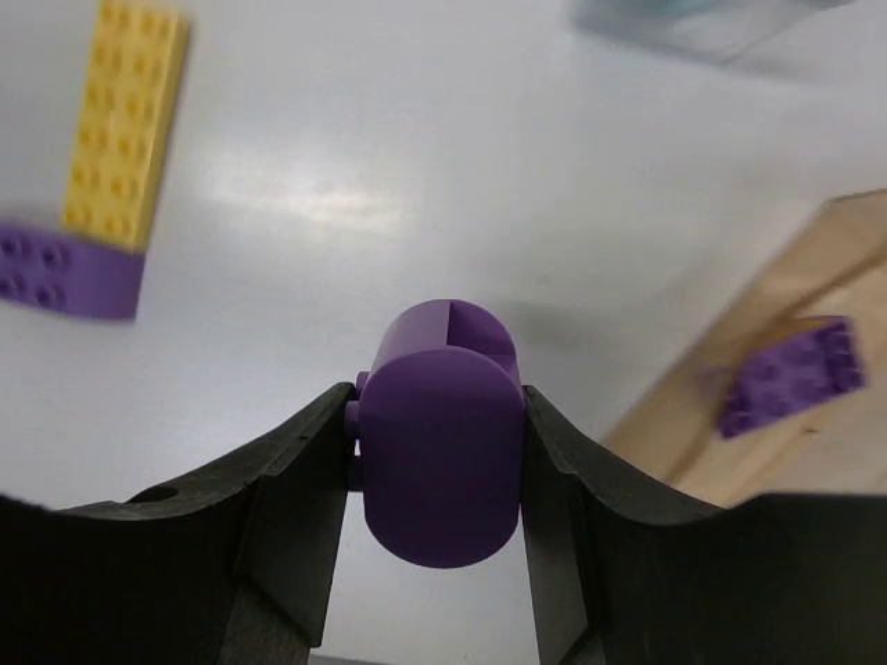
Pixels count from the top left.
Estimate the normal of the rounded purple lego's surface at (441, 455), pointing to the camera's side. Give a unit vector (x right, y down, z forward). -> [-0.10, 0.31, -0.94]
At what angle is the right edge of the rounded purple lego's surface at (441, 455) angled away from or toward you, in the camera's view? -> 7° toward me
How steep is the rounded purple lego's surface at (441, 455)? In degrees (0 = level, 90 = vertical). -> 10°
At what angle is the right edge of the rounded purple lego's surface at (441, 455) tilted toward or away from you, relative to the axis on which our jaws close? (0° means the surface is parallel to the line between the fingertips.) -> 4° toward me
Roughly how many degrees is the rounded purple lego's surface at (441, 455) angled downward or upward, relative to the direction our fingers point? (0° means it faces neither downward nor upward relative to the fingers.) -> 32° upward
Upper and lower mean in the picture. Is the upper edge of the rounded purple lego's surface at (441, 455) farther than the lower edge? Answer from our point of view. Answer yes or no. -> No
